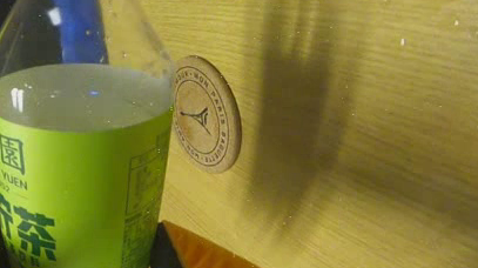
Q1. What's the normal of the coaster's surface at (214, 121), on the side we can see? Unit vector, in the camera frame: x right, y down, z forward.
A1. x=-0.76, y=0.30, z=-0.57

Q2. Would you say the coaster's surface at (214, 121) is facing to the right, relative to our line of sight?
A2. Nope

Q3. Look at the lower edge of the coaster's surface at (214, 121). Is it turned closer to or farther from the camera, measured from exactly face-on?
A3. Farther

